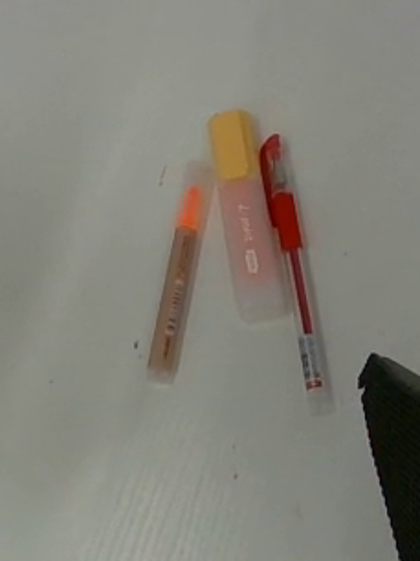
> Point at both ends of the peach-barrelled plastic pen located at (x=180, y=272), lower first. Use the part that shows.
(x=160, y=382) and (x=200, y=162)
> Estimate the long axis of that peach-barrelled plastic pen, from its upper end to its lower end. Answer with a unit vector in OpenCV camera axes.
(-0.16, 0.93, -0.33)
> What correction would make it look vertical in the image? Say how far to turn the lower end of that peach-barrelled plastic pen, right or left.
turn it 11° right
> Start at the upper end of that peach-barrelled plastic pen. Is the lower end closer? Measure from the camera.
yes
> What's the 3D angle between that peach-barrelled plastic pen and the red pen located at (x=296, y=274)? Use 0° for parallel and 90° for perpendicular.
17°
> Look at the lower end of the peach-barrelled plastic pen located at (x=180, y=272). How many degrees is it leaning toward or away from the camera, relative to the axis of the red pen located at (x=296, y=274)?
2° away
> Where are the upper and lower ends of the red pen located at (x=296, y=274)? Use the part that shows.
(x=269, y=136) and (x=324, y=413)
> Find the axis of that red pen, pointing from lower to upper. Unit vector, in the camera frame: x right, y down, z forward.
(-0.14, -0.92, 0.35)
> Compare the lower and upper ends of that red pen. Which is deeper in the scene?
upper
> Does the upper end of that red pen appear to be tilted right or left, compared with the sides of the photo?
left
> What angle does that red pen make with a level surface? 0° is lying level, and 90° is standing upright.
3°
